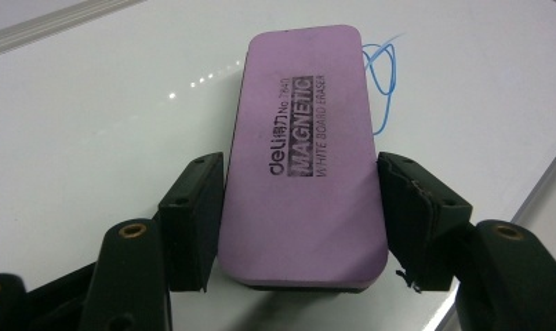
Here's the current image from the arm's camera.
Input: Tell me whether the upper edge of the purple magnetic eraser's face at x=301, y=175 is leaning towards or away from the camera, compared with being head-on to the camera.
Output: Away.
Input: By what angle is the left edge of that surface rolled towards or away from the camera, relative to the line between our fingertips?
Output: 5° away.
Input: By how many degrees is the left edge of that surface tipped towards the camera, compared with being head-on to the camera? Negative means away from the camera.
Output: 0
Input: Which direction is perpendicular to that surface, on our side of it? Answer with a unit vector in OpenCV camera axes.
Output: [-0.07, -0.47, -0.88]
